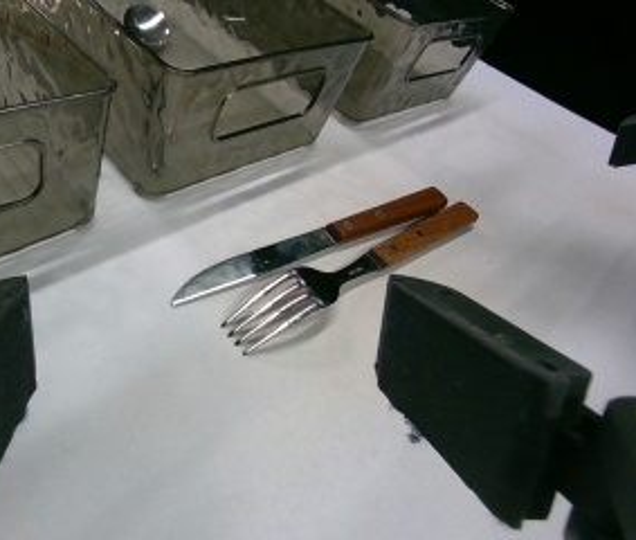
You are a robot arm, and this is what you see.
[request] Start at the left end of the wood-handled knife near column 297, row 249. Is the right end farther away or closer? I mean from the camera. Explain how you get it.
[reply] Ends: right column 444, row 194; left column 168, row 297
Axis, left to right (right, down, forward): x=0.72, y=-0.30, z=0.62
Result: farther away
